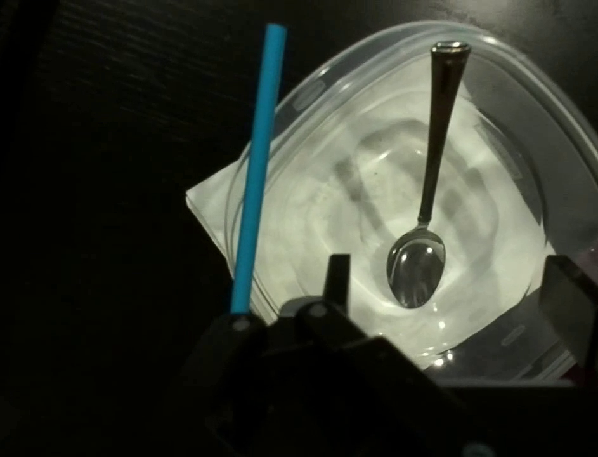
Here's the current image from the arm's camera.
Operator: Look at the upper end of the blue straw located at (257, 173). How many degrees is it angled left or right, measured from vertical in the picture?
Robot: Right by 8 degrees
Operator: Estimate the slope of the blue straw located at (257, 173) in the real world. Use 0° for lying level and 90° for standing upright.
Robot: 1 degree
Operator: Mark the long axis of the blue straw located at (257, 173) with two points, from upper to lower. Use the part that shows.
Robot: (276, 24) and (238, 314)
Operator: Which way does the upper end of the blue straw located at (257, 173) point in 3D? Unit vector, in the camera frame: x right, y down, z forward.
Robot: [0.14, -0.97, -0.17]
